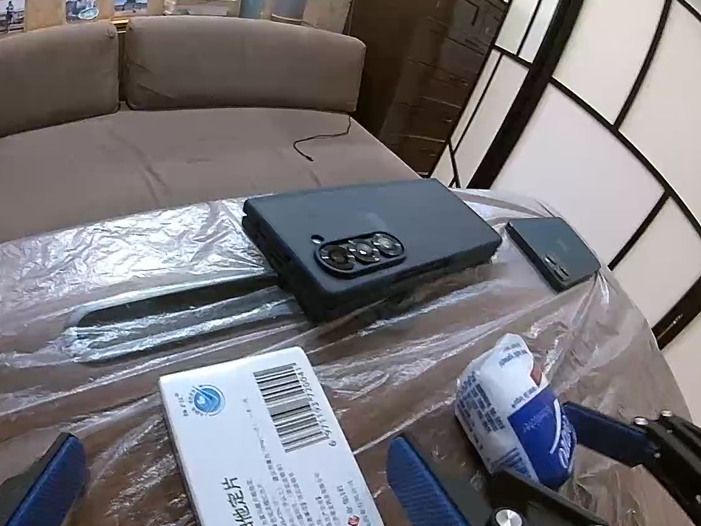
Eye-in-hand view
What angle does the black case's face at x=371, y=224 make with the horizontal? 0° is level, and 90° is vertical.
0°

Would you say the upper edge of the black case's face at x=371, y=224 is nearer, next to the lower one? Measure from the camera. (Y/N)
N

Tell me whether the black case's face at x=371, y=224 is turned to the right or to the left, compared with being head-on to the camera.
right

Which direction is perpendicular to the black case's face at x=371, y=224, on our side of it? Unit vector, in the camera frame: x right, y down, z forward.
[0.35, -0.70, -0.62]

